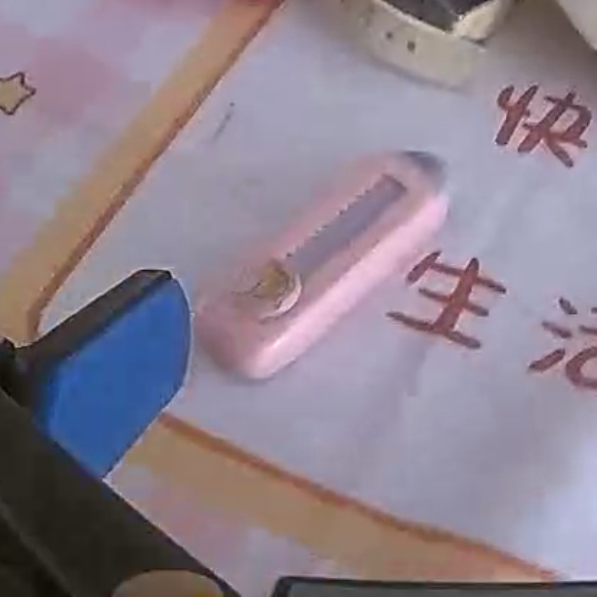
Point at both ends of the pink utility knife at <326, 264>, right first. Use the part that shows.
<436, 160> and <215, 366>
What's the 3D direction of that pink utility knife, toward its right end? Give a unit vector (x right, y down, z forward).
[0.68, -0.64, 0.37]
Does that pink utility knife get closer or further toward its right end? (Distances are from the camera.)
Further
